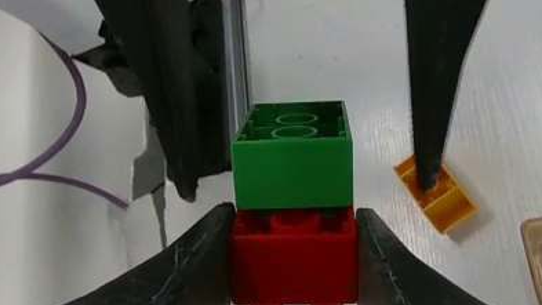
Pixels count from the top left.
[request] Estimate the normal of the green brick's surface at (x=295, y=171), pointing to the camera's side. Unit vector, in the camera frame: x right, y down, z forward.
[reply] (-0.09, 0.26, -0.96)
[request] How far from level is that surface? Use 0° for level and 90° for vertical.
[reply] 41 deg.
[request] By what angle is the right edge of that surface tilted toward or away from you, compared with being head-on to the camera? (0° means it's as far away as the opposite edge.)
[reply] 3 deg toward.
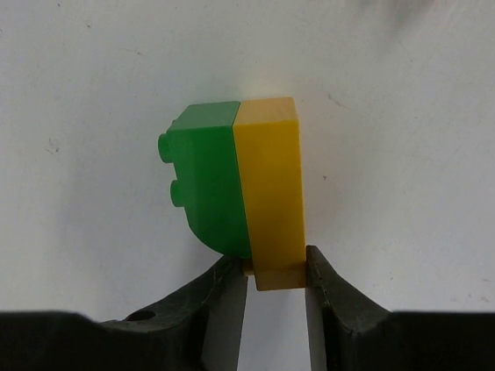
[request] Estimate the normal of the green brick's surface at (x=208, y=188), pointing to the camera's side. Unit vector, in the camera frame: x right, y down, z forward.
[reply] (-0.09, 0.49, -0.87)
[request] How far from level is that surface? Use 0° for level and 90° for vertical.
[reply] 6 deg.
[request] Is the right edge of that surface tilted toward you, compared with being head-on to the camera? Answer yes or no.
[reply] Yes.
